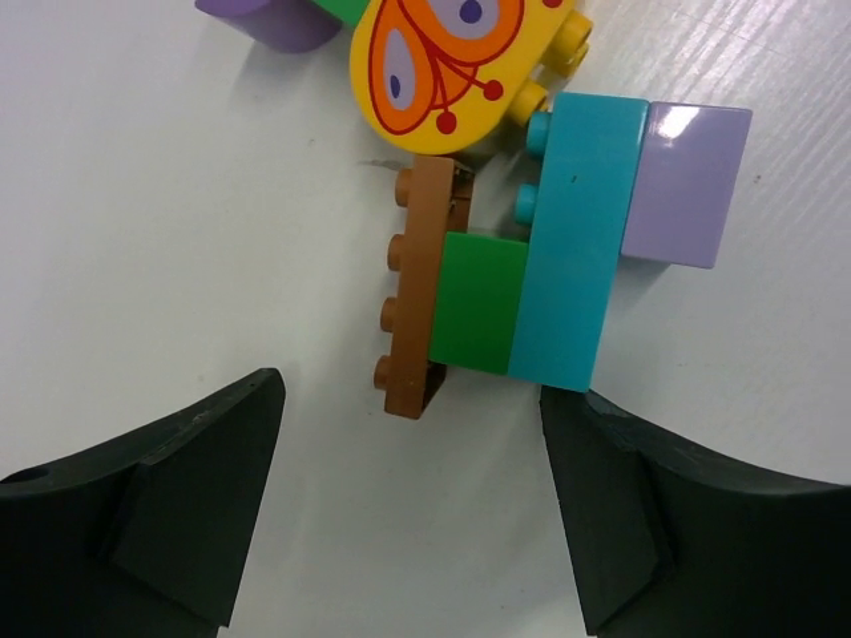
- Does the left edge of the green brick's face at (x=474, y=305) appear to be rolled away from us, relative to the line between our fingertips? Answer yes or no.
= yes
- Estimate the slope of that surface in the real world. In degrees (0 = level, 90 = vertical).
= 3°
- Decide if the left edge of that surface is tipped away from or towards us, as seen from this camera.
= away
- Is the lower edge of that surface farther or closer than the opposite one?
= farther
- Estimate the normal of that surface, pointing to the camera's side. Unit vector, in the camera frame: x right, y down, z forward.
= [-0.28, 0.18, -0.94]
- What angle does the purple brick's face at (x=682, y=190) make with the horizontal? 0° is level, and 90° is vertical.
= 2°
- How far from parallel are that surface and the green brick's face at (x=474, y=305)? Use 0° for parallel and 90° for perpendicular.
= 2°
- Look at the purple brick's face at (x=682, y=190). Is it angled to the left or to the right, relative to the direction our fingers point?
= left
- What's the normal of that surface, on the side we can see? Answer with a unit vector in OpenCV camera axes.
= [-0.25, 0.19, -0.95]
